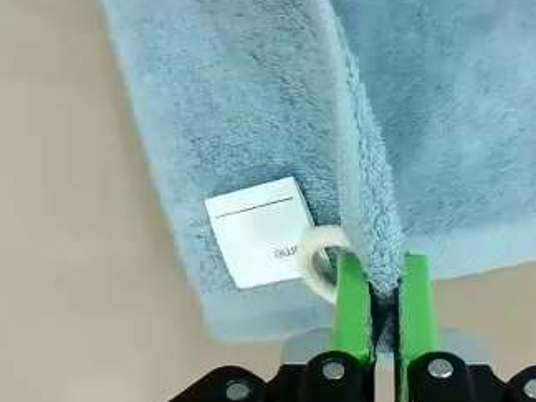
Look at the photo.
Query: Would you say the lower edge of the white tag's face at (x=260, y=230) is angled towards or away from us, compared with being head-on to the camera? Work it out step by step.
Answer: Normal (right, down, forward): (-0.21, 0.45, -0.87)
Result: away
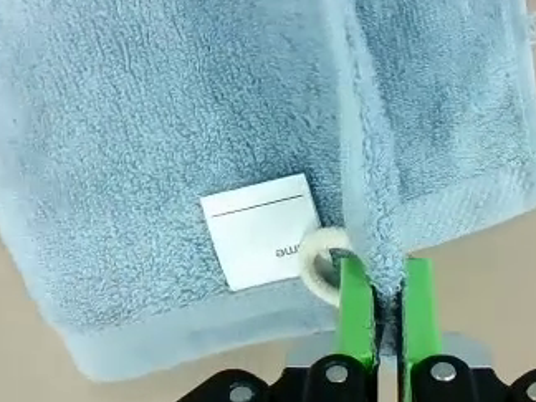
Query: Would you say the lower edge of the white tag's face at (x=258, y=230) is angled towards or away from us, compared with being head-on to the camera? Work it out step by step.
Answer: Normal (right, down, forward): (-0.07, 0.39, -0.92)
Result: away
